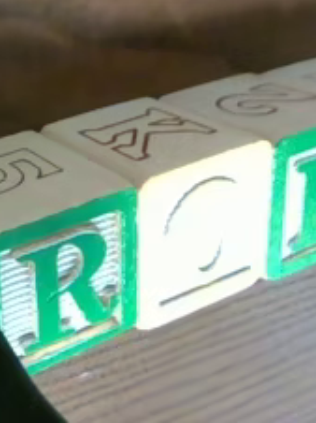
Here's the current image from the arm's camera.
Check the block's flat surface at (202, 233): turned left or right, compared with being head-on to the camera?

right

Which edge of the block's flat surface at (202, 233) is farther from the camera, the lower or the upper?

lower

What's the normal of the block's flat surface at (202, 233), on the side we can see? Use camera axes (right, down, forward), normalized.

(0.69, 0.34, -0.63)

